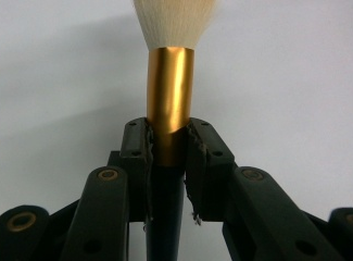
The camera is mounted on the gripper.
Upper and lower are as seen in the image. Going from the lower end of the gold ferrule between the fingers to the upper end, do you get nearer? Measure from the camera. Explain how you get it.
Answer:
Ends: upper (x=170, y=47); lower (x=168, y=166)
Axis, lower to upper (right, down, forward): [0.03, -0.93, -0.36]
Result: Yep
